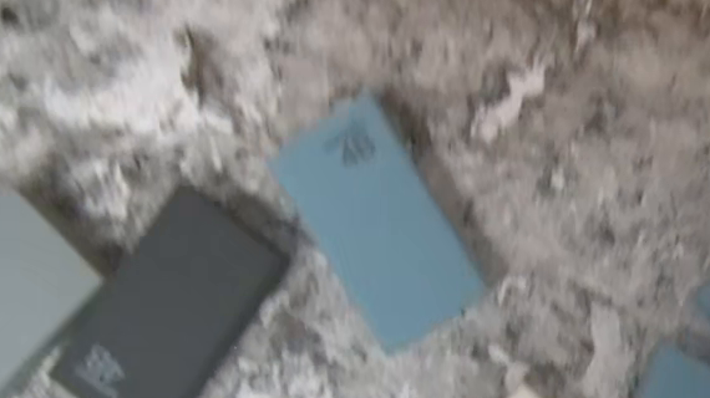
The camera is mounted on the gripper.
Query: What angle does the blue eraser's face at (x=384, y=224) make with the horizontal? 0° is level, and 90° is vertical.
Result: 2°
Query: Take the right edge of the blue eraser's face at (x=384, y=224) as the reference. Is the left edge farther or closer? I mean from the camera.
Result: farther
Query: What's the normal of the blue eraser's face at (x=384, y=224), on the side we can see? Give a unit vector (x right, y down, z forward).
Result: (-0.21, -0.09, -0.97)
